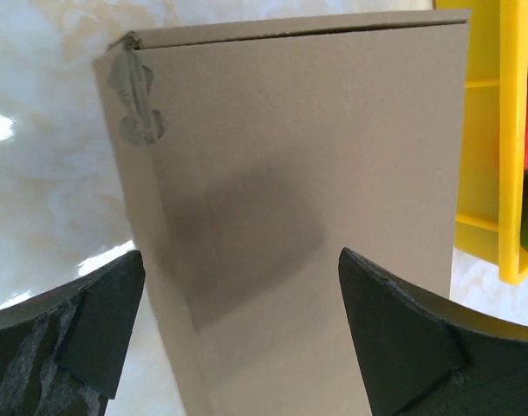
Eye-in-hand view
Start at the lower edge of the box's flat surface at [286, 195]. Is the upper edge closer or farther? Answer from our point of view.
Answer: closer
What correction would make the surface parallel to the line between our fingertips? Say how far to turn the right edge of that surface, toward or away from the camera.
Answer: turn it 30° toward the camera
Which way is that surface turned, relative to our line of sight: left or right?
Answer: right
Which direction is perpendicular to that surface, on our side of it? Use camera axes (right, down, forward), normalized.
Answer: (0.54, 0.21, -0.82)
